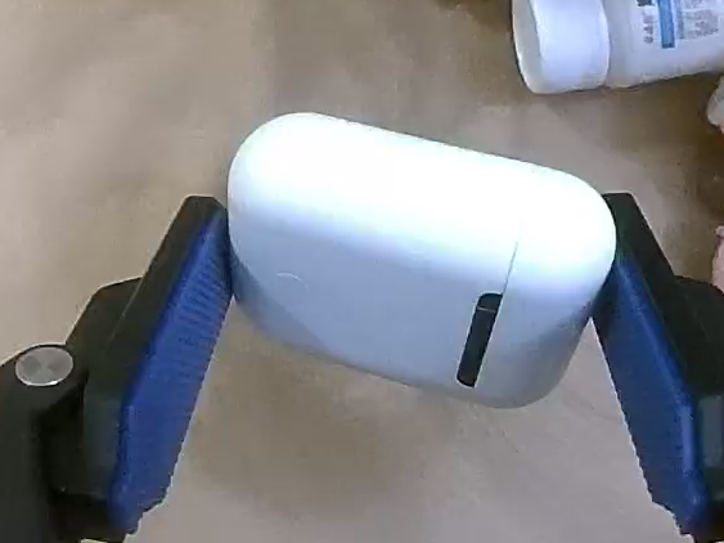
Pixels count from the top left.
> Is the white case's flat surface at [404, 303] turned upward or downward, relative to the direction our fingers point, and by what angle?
Down by 7°.
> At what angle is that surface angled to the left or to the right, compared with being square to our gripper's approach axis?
Left by 13°.
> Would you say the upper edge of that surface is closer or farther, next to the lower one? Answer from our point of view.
Closer.
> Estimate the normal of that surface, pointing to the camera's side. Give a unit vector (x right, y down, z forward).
[-0.26, 0.65, -0.71]
